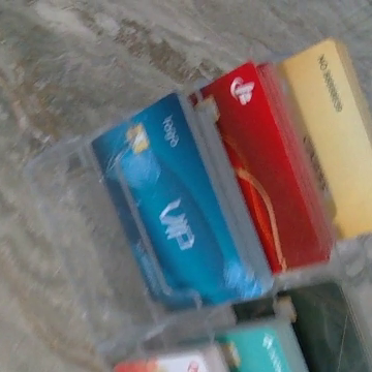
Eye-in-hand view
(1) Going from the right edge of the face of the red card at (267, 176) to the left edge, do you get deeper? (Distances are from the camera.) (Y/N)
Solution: Y
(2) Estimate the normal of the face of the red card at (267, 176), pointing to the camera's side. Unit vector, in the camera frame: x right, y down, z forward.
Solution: x=-0.45, y=0.12, z=-0.88
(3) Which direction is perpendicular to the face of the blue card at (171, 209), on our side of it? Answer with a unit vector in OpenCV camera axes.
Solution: x=-0.45, y=0.14, z=-0.88
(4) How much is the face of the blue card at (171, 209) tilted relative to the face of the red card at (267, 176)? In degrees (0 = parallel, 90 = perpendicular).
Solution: 1 degree.
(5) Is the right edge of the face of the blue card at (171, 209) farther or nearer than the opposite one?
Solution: Nearer.
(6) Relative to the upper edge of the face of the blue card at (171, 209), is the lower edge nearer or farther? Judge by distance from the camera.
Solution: Farther.
